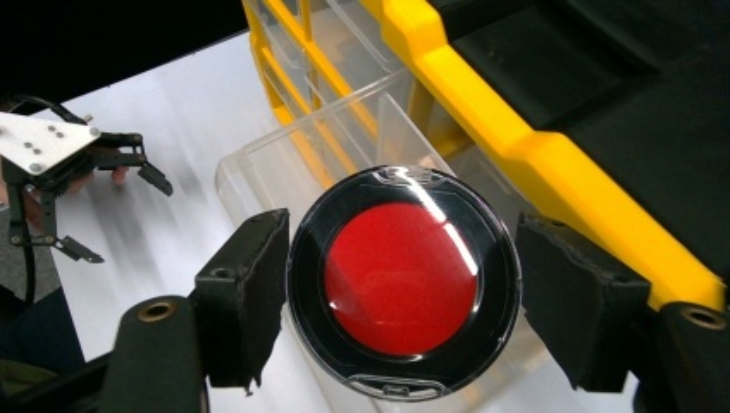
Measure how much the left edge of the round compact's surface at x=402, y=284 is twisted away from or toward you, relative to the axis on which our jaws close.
Away from me by 1 degree
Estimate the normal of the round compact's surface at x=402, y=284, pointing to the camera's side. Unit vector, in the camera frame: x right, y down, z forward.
x=-0.01, y=-0.27, z=-0.96
